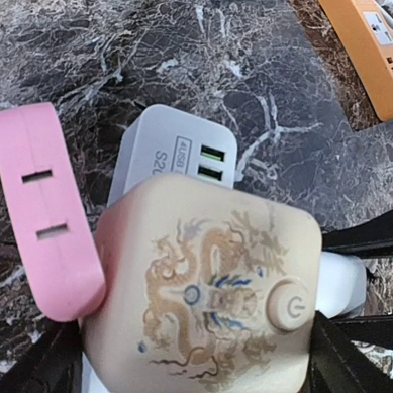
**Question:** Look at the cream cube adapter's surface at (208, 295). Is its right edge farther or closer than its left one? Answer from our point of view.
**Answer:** farther

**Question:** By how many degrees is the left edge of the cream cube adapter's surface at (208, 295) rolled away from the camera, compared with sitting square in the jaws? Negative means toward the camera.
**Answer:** -23

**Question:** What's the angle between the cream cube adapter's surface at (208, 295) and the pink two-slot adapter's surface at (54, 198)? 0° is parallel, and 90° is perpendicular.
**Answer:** 3 deg

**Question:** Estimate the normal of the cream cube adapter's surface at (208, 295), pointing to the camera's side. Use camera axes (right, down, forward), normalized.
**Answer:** (0.40, -0.19, -0.90)

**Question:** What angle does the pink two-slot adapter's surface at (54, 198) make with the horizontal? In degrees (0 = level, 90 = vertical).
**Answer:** 6 deg

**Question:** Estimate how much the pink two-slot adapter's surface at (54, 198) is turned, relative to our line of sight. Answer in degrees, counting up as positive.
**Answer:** 13

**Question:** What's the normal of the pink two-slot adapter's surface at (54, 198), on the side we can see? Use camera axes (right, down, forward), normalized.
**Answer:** (0.38, -0.24, -0.89)

